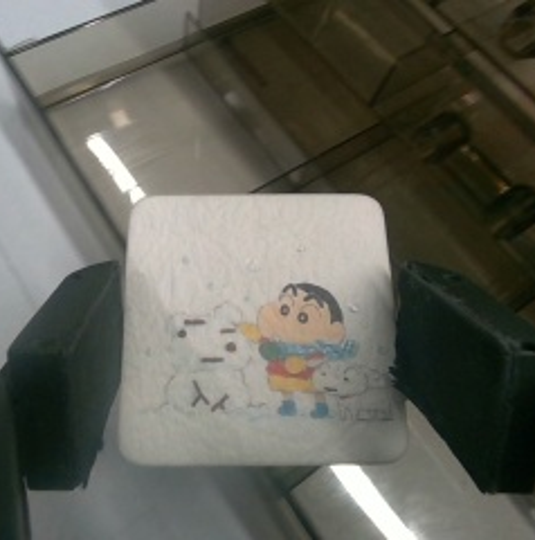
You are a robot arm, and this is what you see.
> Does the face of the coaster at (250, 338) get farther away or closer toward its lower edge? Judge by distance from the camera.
closer
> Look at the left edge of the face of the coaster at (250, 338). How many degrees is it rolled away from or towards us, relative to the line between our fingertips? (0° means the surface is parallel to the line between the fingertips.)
away from us by 1 degree
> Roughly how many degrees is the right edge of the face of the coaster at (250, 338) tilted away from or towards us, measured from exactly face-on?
away from us by 3 degrees
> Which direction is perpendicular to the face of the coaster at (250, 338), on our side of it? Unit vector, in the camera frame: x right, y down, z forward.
x=0.08, y=-0.33, z=-0.94
